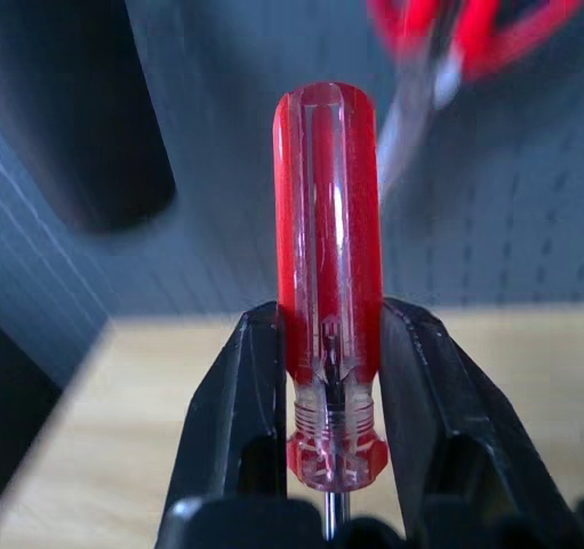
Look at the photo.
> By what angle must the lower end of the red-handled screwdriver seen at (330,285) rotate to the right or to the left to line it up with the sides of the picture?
Turn it to the left by 2°.
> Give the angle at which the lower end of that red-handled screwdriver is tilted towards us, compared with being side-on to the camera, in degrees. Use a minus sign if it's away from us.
2
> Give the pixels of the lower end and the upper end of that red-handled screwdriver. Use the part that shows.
(337,492) and (323,82)
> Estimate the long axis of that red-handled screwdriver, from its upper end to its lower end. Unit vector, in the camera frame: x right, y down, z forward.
[0.03, 1.00, -0.06]
